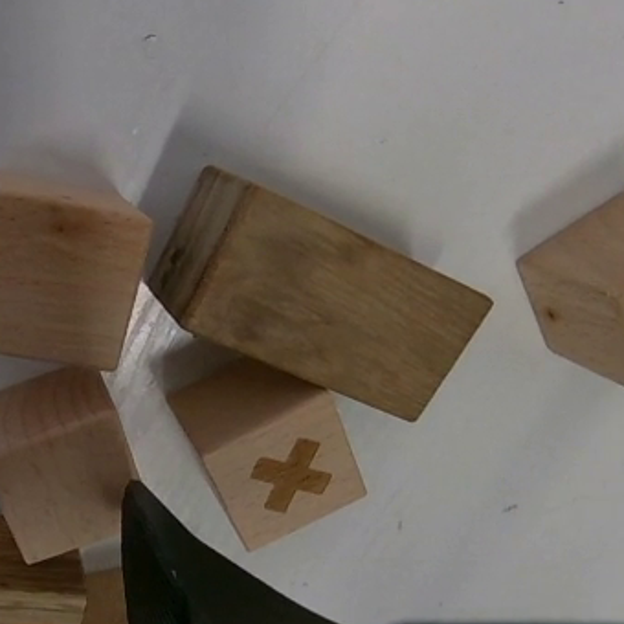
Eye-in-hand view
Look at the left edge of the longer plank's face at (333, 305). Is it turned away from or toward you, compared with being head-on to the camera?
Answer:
toward me
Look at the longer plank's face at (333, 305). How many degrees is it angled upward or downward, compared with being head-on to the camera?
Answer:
downward by 18°
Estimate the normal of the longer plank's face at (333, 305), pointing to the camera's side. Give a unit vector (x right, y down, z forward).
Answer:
(0.40, 0.29, -0.87)
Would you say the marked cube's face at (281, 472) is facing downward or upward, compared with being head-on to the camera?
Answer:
downward
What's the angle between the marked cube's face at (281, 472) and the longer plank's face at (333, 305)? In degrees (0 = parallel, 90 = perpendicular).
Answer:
1°
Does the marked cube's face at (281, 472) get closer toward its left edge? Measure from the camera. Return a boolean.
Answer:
true
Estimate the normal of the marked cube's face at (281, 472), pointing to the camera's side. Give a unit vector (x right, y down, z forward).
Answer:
(0.41, 0.32, -0.86)
